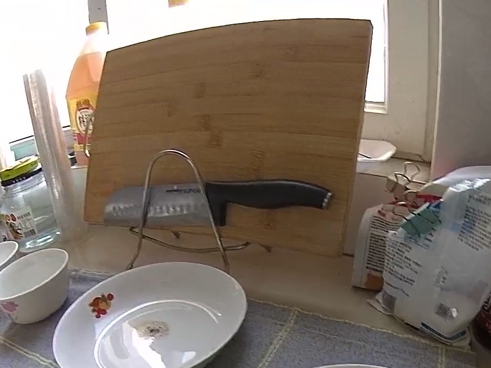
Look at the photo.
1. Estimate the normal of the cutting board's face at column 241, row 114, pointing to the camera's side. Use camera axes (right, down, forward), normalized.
(-0.46, -0.10, -0.88)
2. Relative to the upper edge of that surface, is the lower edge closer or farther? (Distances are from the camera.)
Closer.
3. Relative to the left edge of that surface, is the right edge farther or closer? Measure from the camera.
Closer.
